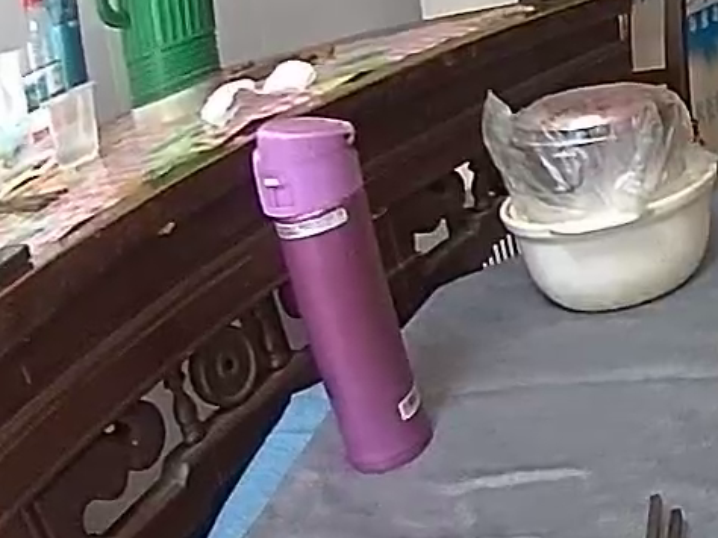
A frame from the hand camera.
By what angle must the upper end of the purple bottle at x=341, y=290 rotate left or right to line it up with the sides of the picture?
Turn it right by 14 degrees.

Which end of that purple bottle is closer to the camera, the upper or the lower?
The upper end.

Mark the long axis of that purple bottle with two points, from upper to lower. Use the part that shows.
x=306, y=109 and x=394, y=467

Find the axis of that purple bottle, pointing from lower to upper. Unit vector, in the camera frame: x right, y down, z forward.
x=-0.26, y=-0.93, z=-0.26

